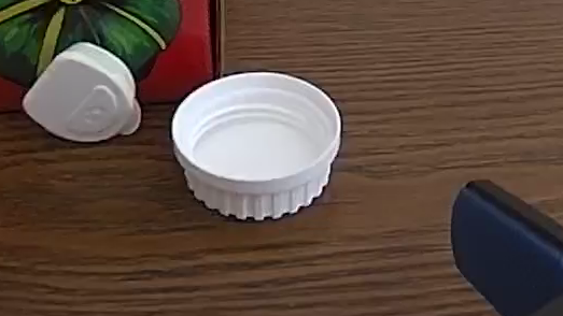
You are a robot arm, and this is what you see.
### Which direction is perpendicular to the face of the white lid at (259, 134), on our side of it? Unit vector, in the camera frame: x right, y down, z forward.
(0.01, -0.63, -0.77)

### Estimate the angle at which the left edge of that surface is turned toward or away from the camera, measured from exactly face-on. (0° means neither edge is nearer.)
0 deg

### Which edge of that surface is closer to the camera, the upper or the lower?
lower

